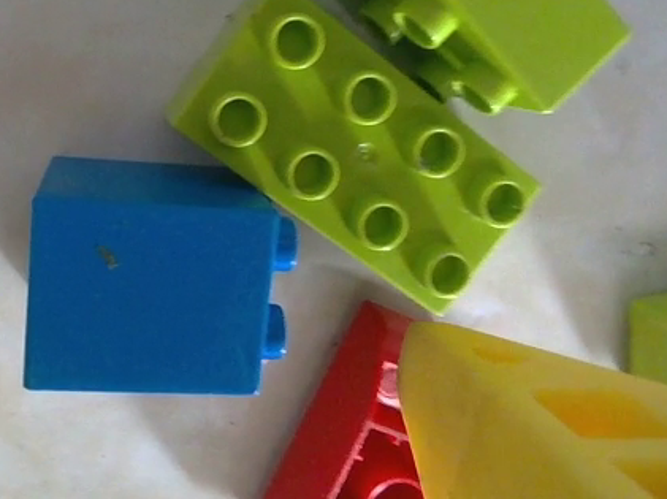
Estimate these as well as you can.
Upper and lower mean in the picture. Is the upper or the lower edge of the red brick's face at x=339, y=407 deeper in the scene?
Upper
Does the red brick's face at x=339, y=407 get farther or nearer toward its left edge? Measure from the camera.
Farther
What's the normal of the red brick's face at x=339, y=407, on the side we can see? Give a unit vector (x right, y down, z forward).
(-0.84, -0.38, -0.40)
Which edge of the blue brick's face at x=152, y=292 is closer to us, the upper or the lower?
Upper
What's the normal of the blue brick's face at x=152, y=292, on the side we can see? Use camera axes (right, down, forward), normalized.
(0.32, 0.30, -0.90)
